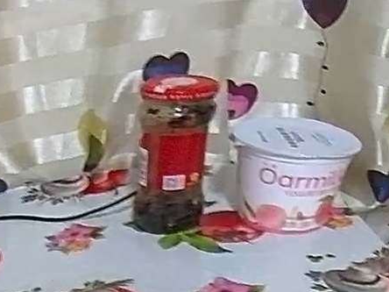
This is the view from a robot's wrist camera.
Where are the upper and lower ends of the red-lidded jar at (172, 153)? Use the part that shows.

(184, 75) and (165, 233)

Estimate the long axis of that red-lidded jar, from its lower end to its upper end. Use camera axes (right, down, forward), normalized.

(0.08, -0.94, -0.34)

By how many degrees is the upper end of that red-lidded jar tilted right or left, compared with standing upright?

2° right

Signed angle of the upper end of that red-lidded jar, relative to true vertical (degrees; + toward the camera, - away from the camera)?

1

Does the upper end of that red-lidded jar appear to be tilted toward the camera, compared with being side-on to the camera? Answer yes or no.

yes

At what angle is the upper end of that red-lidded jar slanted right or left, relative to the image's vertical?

7° right

